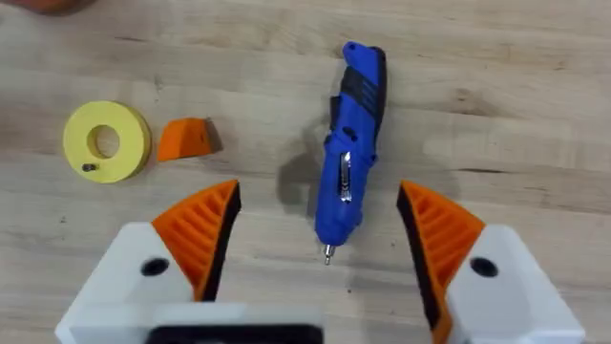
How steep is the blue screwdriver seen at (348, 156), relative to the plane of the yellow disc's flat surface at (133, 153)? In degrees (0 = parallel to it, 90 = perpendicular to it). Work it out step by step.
Ends: upper (372, 45); lower (324, 263)
Axis, lower to upper (right, down, forward): x=0.21, y=-0.98, z=-0.05
Other normal: x=-0.04, y=0.10, z=-0.99
Result: 3 degrees.
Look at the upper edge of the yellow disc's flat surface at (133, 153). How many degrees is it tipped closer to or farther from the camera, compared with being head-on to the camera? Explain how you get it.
Normal (right, down, forward): x=-0.04, y=0.10, z=-0.99
Result: Closer by 4 degrees.
